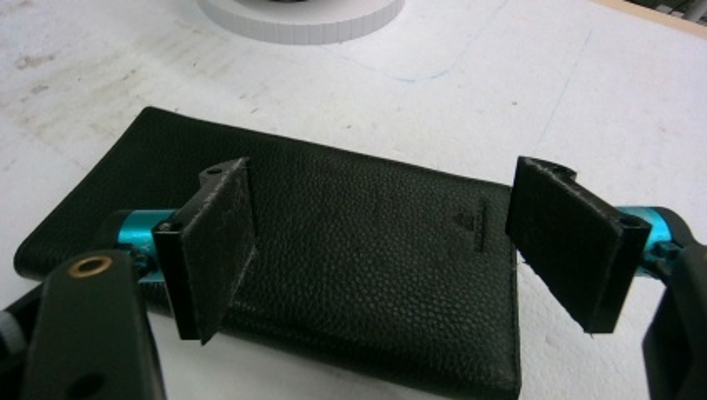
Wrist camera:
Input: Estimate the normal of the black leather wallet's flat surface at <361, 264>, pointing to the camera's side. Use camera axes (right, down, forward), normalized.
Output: [0.05, -0.58, -0.81]
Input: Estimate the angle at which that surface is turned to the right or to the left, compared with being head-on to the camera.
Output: right by 4 deg
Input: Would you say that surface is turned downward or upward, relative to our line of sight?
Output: up
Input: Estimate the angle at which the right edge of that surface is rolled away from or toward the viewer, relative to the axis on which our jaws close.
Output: away by 2 deg
